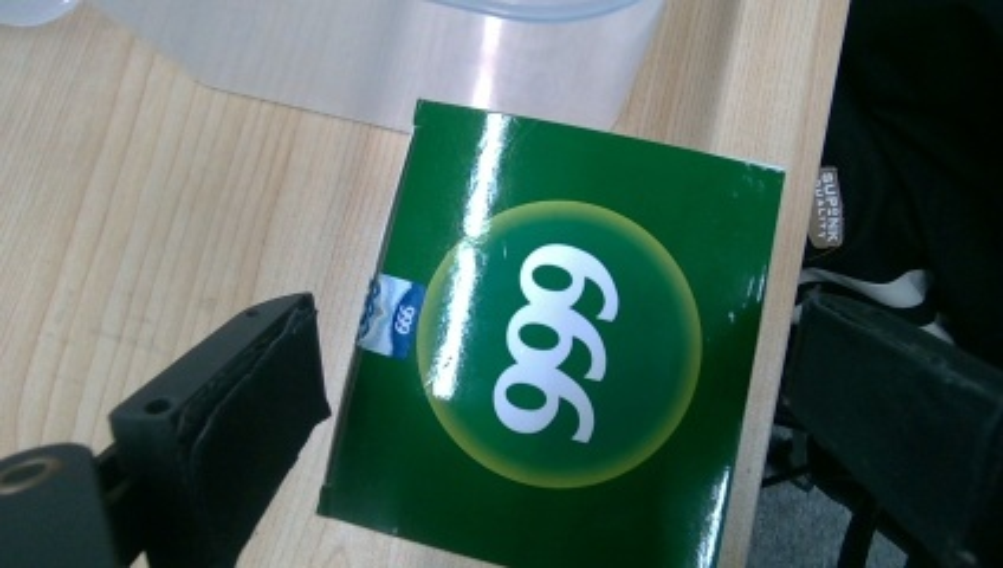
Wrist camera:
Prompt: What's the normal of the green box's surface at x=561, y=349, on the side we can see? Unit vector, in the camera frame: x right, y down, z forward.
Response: [-0.05, -0.12, -0.99]

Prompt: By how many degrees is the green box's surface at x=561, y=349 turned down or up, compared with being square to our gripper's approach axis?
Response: 25 degrees up

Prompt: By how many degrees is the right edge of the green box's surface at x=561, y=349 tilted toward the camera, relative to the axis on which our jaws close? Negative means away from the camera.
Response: 3

